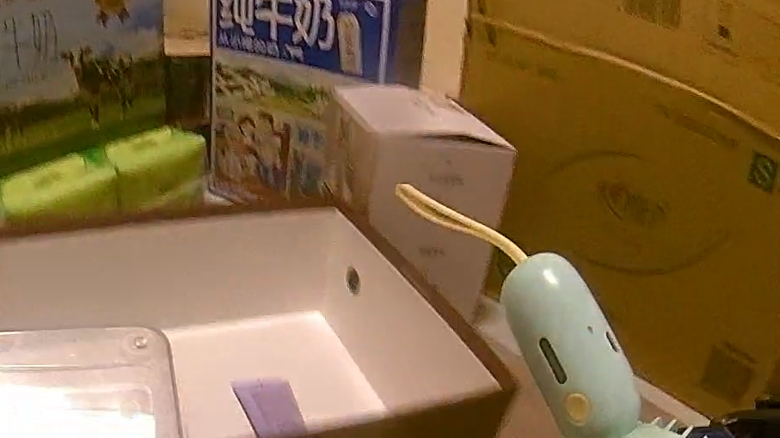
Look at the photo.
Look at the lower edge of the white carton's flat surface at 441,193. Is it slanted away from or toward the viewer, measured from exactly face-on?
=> away
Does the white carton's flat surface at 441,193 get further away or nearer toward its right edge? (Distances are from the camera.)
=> further away
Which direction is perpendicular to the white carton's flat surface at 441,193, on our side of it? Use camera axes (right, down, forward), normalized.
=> x=0.33, y=0.44, z=-0.83
